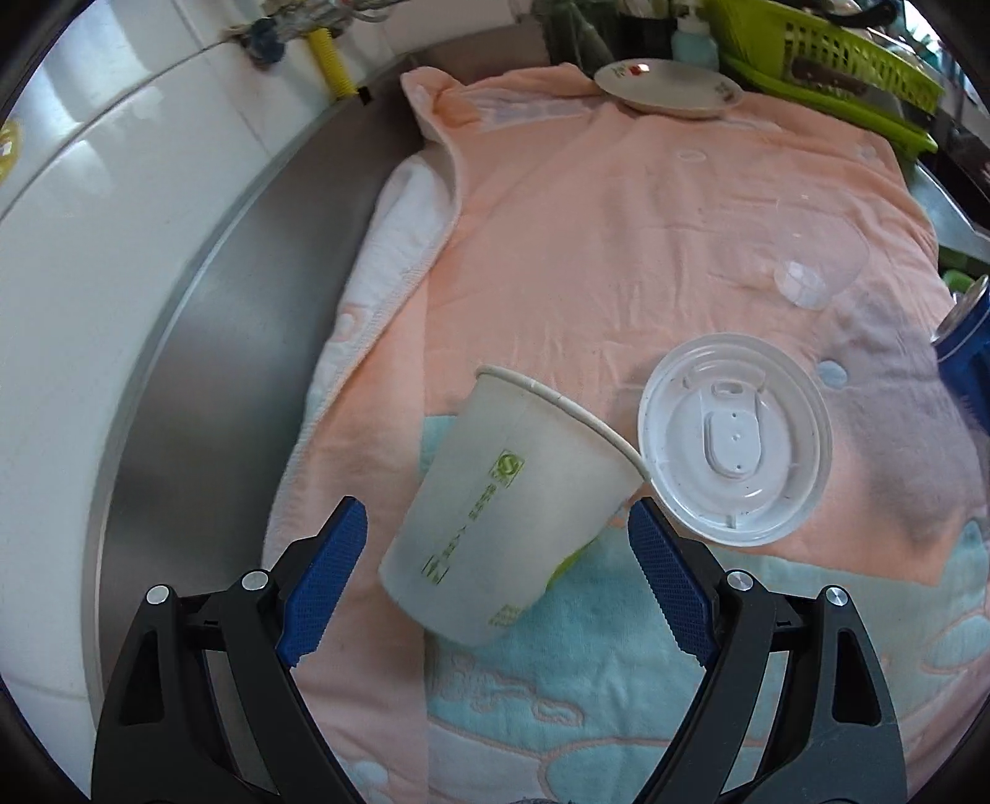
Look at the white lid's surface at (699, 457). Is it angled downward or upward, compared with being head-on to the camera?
up
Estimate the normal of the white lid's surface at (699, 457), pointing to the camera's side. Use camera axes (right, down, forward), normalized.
(-0.16, -0.40, -0.90)
